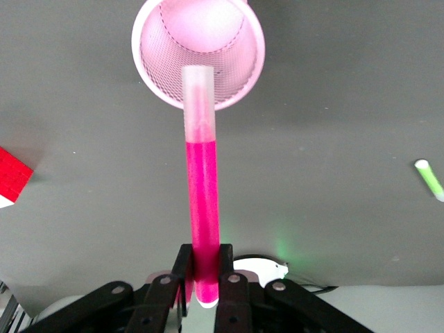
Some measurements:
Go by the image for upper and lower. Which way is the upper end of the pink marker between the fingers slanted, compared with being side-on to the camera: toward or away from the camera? toward
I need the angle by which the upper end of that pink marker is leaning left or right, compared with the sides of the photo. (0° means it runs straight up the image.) left by 3°
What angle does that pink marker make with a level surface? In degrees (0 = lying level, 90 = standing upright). 35°
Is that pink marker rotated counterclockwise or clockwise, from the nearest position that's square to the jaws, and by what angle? counterclockwise by 1°
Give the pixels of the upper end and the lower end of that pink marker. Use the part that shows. (197, 66) and (209, 307)
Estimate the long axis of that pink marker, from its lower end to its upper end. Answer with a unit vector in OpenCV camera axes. x=-0.03, y=-0.98, z=-0.21
